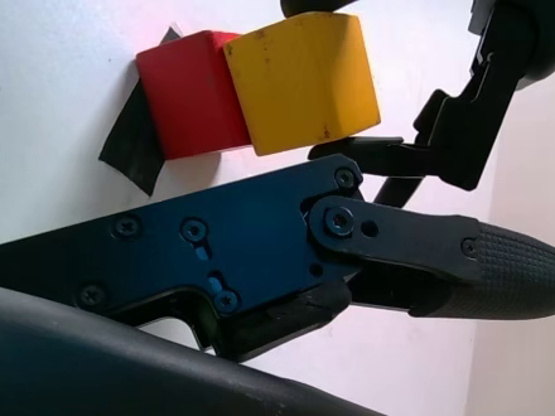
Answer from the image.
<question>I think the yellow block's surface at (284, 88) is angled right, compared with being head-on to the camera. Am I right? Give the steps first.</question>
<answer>Normal (right, down, forward): (-0.49, 0.27, -0.83)
Result: no</answer>
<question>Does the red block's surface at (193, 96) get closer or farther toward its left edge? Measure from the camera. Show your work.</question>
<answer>Normal (right, down, forward): (-0.57, 0.25, -0.78)
Result: farther</answer>
